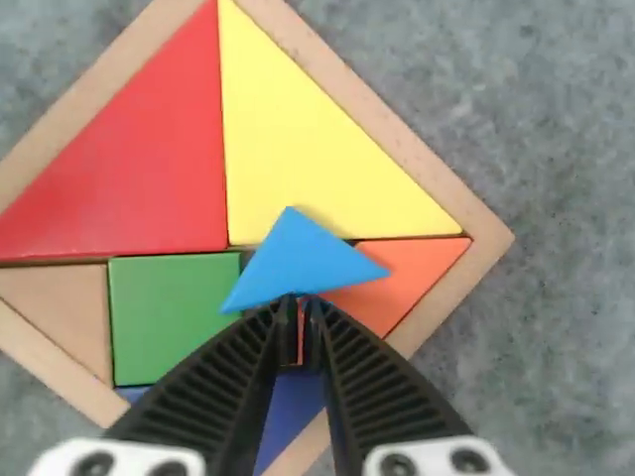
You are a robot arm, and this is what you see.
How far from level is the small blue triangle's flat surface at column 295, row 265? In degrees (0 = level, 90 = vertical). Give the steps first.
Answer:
Normal (right, down, forward): (0.10, 0.10, -0.99)
Up: (0.11, 0.08, -0.99)
Result: 1 degree
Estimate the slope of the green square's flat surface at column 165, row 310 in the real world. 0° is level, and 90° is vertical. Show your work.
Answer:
Normal (right, down, forward): (0.11, 0.09, -0.99)
Up: (0.11, 0.08, -0.99)
Result: 0 degrees
